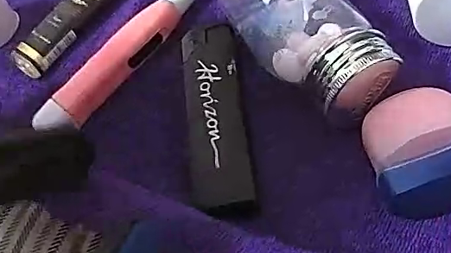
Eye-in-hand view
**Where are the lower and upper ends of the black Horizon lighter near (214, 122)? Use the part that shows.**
(225, 218) and (206, 26)

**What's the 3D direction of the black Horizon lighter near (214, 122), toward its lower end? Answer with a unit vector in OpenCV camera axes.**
(0.09, 0.82, -0.57)

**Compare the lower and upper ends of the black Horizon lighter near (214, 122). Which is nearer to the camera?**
lower

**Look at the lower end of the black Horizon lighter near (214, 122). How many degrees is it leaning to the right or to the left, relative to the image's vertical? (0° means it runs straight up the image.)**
right by 6°

